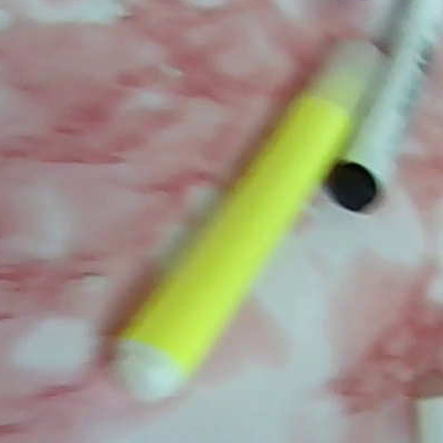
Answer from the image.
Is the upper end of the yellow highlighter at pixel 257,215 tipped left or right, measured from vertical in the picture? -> Right.
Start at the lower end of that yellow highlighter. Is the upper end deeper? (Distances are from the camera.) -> Yes.
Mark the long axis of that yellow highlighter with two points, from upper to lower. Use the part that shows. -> 370,43 and 126,387
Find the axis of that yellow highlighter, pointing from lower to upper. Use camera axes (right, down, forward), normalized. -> (0.50, -0.63, 0.59)
